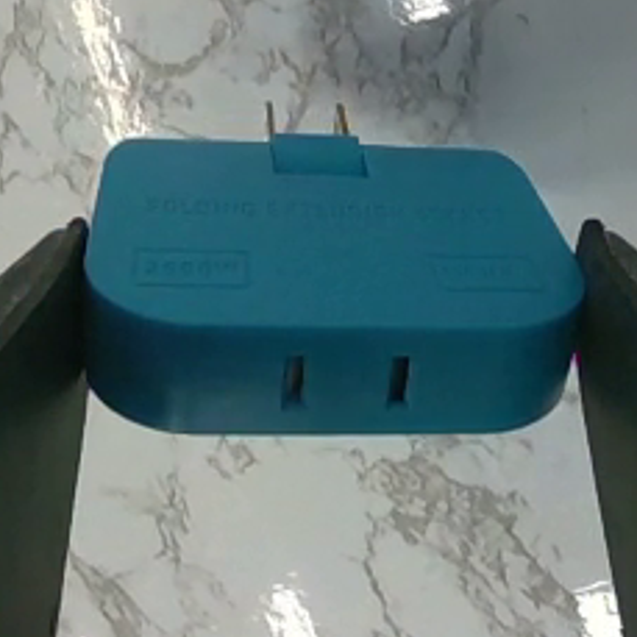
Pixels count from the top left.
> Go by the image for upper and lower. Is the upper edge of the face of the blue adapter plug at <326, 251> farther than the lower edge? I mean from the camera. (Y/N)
Y
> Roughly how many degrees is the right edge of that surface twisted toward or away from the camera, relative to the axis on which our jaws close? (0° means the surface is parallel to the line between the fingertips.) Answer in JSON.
{"direction": "away", "degrees": 5}
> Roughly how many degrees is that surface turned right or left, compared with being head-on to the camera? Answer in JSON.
{"direction": "right", "degrees": 7}
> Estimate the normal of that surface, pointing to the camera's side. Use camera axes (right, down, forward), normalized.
(0.07, -0.77, -0.63)
